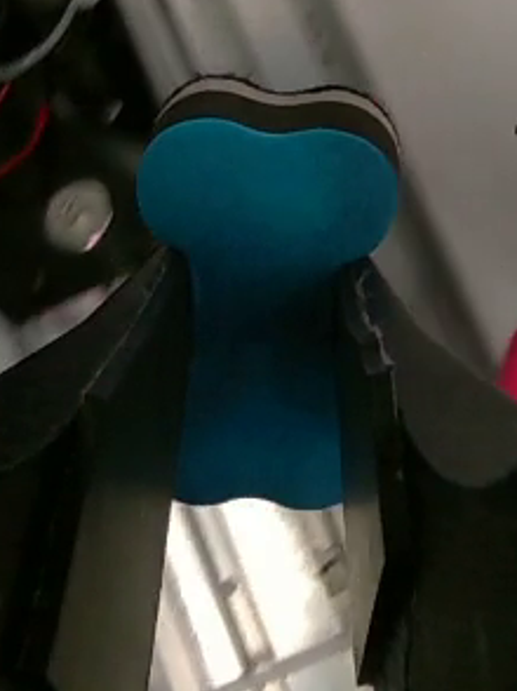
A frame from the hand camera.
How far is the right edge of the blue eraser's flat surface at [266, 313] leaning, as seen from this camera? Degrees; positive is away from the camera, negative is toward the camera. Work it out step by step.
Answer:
Normal (right, down, forward): [-0.05, 0.60, -0.80]
Result: -3
